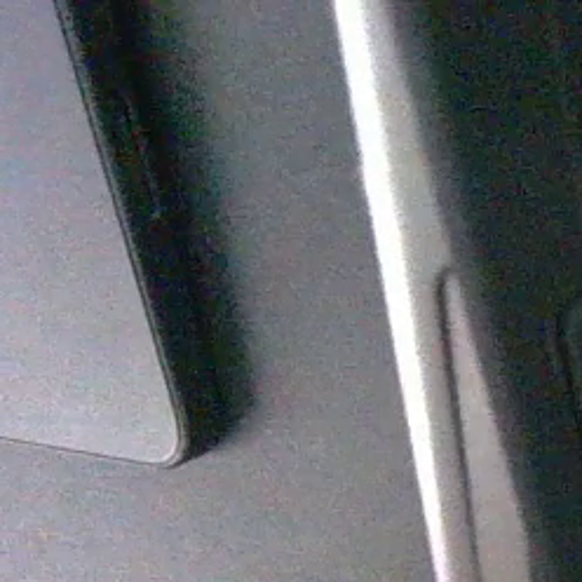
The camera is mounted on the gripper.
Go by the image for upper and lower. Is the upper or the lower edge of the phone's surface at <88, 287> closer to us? upper
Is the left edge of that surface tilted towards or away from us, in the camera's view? away
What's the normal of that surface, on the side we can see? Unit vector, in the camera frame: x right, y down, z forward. [-0.69, 0.20, -0.70]
